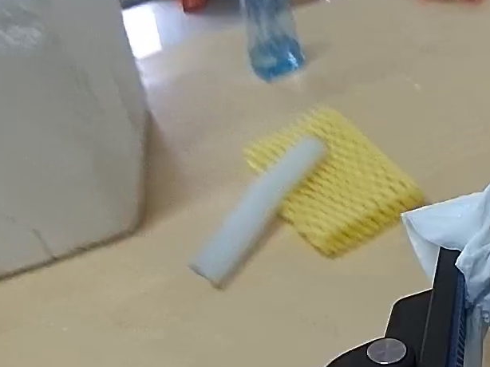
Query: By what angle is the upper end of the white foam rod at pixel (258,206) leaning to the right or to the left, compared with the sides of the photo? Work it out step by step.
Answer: Ends: upper (316,135); lower (203,279)
Result: 38 deg right.
